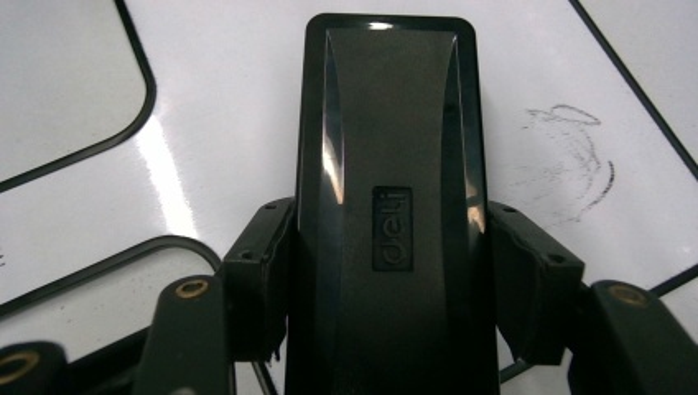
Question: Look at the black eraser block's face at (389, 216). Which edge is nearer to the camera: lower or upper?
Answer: Lower.

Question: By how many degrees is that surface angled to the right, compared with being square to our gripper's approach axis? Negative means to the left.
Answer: 0

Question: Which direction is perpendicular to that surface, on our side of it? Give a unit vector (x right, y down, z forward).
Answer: (0.01, -0.24, -0.97)

